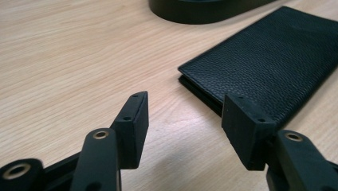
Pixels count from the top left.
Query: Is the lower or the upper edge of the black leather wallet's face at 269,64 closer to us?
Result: Lower
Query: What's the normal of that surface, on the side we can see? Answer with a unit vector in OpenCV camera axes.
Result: [-0.03, -0.62, -0.78]
